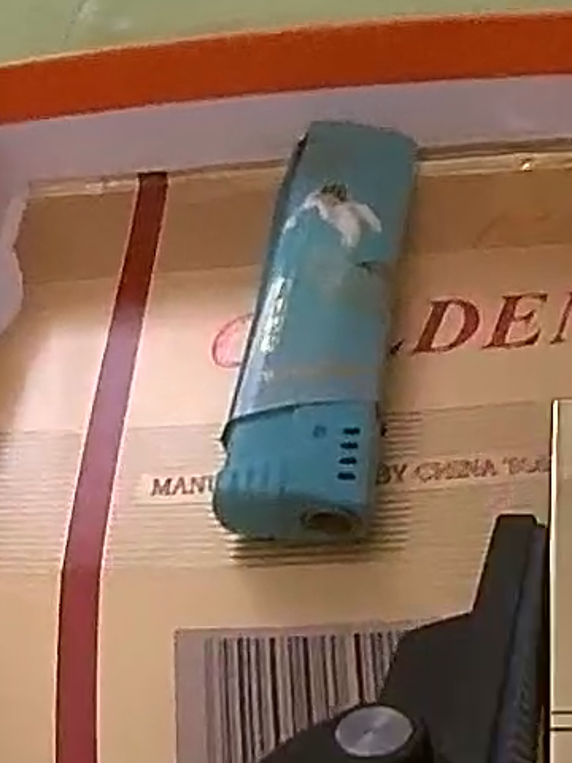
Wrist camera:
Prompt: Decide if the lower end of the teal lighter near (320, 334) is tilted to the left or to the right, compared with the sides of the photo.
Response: left

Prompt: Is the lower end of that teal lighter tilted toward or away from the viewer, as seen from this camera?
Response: toward

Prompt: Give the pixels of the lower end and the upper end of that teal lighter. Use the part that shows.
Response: (285, 545) and (364, 124)

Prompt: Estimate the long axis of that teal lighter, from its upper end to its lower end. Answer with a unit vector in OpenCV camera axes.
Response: [-0.17, 0.80, -0.57]

